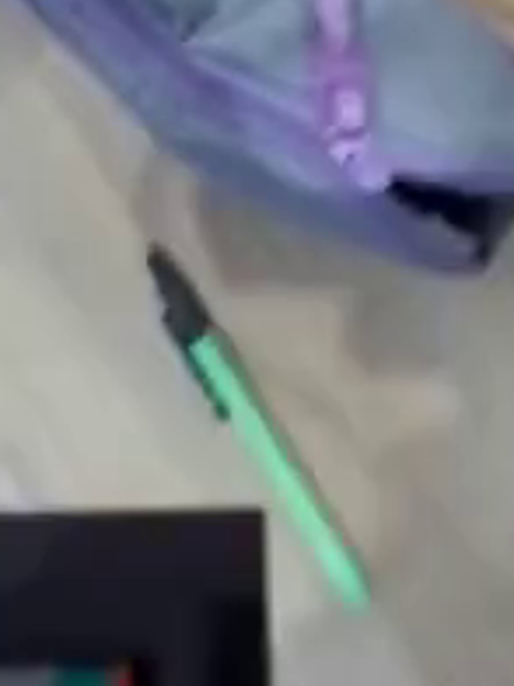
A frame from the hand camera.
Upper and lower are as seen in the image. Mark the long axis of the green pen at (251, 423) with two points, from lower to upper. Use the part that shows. (364, 607) and (147, 253)
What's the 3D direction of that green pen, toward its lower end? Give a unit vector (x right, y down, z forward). x=0.52, y=0.83, z=0.21
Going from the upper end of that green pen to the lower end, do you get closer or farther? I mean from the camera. farther
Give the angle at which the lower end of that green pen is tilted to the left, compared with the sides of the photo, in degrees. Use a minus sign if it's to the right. -32
